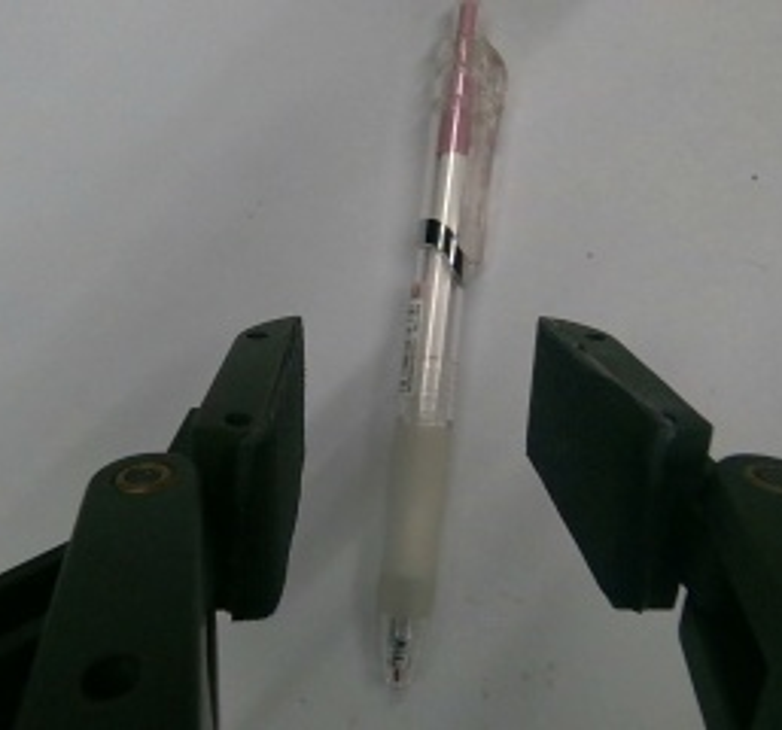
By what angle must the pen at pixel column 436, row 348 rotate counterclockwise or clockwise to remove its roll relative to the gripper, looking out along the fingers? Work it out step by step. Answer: Ends: upper column 482, row 2; lower column 391, row 682
Axis, lower to upper (right, down, forward): (0.14, -0.98, 0.14)
Fingers: (-0.02, -0.30, 0.95)
Result: turn it 9° counterclockwise
